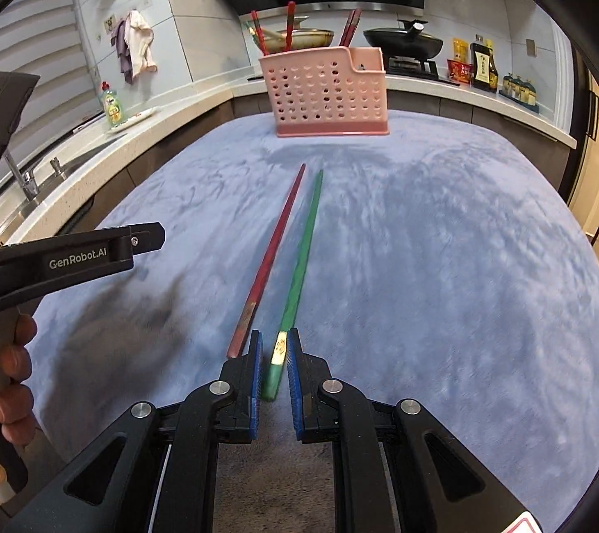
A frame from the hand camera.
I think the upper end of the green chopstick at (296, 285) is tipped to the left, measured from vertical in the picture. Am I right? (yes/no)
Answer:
no
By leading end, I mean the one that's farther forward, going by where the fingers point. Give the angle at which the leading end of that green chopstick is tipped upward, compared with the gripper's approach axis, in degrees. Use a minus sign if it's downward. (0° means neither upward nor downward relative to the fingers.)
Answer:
35
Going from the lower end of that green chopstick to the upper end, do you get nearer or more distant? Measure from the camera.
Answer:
more distant
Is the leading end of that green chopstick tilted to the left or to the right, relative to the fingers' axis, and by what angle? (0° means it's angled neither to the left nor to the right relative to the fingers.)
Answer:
right by 17°
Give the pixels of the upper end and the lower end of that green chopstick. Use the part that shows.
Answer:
(321, 169) and (266, 400)
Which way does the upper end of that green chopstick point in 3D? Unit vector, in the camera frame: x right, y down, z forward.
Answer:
(0.17, -0.72, 0.67)
